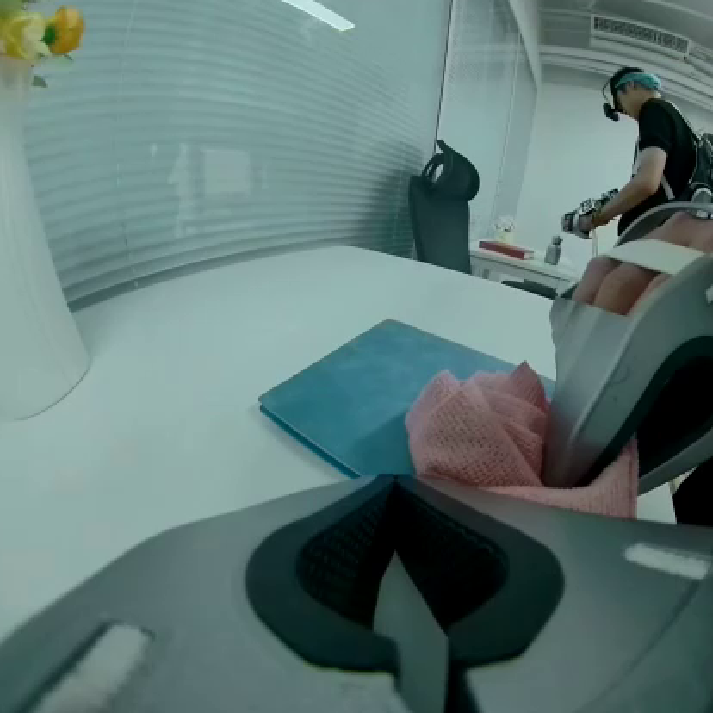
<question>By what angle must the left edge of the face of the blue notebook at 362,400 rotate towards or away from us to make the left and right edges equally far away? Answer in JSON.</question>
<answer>{"turn": "away", "degrees": 4}</answer>
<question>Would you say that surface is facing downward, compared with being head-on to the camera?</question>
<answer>nope</answer>
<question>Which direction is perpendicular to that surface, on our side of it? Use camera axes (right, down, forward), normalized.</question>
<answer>(0.04, -0.82, -0.57)</answer>
